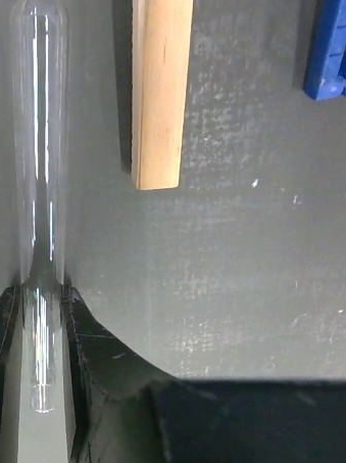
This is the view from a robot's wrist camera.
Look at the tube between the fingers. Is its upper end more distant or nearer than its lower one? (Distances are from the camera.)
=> nearer
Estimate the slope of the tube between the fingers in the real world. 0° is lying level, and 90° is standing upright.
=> 1 degree
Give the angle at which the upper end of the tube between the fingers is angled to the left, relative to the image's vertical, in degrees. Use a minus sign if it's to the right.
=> 1
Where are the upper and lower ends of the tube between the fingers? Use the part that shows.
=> 38,0 and 43,412
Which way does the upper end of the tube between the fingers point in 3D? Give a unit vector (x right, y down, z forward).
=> x=0.15, y=-0.88, z=-0.46
